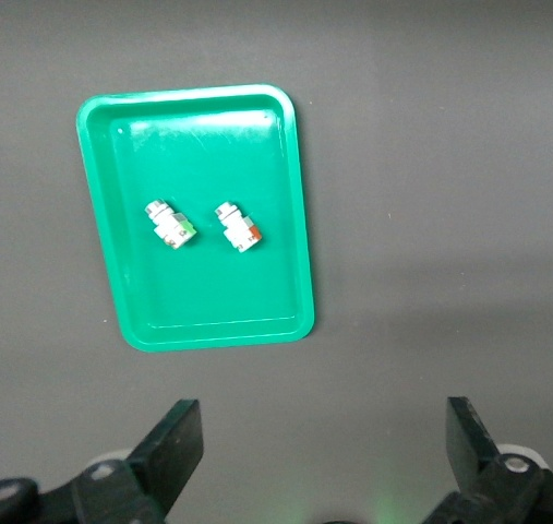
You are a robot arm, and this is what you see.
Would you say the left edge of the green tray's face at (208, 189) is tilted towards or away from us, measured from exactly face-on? Away.
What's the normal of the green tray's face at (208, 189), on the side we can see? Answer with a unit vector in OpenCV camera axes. [-0.14, 0.23, -0.96]
